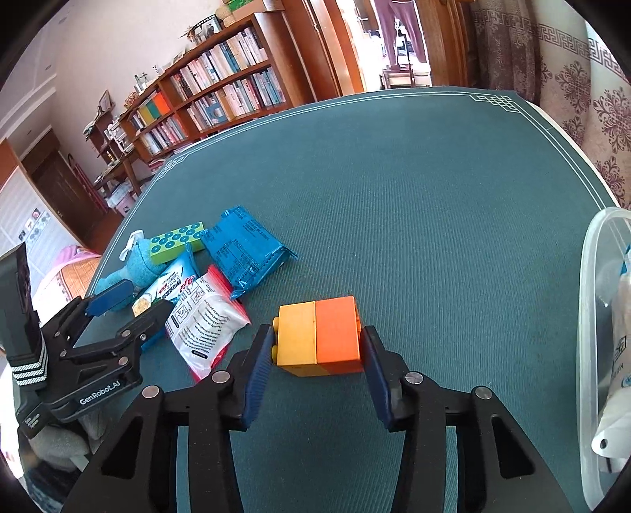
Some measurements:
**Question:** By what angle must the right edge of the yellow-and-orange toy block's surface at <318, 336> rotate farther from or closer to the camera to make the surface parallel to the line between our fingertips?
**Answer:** Turn it farther from the camera by 13 degrees

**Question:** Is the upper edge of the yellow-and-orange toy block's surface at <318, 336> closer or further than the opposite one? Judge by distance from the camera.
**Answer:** Further

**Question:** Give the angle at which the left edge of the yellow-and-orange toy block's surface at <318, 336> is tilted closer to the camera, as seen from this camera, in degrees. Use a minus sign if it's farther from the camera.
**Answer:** -13

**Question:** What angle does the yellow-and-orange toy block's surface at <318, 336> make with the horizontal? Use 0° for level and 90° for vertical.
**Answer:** 5 degrees

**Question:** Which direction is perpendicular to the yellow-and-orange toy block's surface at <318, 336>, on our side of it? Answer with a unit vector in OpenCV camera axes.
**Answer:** (-0.23, -0.54, -0.81)

